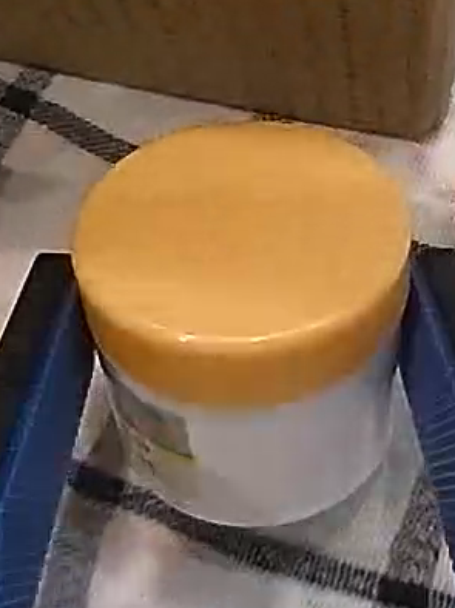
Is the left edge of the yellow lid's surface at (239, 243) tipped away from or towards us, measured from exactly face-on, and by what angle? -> away from us by 1 deg
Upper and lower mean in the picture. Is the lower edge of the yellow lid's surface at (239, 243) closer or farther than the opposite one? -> closer
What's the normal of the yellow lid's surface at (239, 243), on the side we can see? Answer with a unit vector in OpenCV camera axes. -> [-0.03, -0.58, -0.81]
